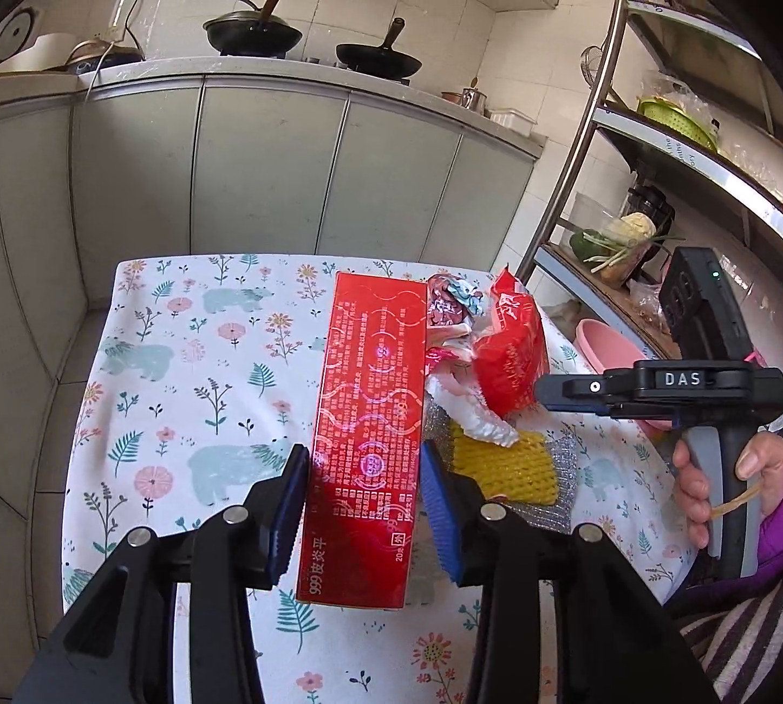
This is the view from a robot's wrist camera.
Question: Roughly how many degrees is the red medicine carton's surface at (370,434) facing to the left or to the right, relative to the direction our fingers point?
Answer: 2° right.

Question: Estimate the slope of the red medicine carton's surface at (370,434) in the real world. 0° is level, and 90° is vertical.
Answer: 31°.

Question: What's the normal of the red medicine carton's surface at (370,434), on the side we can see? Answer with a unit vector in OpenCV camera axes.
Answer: x=0.12, y=-0.36, z=-0.93

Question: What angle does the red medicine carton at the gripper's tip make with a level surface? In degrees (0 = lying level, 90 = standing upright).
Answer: 30°.

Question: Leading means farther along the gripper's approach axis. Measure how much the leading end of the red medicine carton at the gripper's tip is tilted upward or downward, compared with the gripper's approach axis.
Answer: 57° up.

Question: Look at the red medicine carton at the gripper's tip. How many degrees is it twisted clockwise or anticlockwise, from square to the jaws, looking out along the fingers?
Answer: 6° clockwise.

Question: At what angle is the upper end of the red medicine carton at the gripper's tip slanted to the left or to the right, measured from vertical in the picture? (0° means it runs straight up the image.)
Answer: 5° right.

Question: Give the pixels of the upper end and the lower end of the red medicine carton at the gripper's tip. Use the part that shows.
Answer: (381,275) and (352,607)

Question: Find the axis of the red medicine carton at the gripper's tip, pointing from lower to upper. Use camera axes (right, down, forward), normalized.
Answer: x=0.06, y=-0.93, z=0.36

